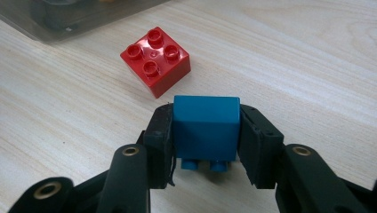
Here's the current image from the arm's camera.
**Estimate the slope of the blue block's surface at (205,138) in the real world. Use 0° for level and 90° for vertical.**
40°

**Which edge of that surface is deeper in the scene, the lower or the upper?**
lower

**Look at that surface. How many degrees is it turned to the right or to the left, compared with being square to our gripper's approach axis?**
4° left

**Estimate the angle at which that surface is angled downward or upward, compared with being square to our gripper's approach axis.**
4° down

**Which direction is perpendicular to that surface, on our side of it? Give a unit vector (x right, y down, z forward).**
[-0.07, 0.36, -0.93]

